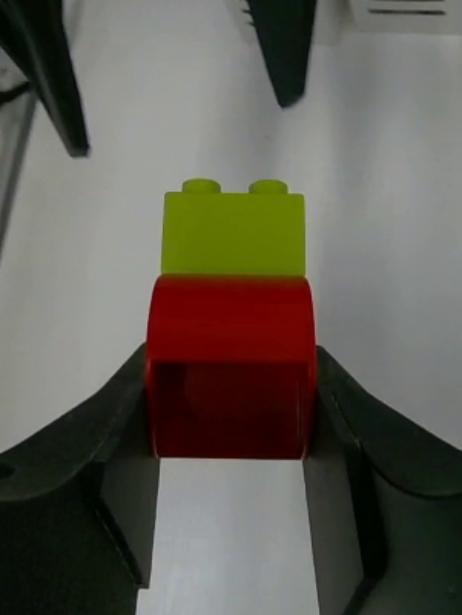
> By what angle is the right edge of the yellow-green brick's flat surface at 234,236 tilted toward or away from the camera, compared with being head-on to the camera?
1 degree toward
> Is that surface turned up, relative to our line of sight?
yep
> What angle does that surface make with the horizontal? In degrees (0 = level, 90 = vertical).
20 degrees
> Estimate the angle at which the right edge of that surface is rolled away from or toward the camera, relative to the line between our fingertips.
1 degree toward
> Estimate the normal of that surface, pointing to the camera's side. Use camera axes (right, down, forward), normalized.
x=-0.03, y=-0.15, z=-0.99
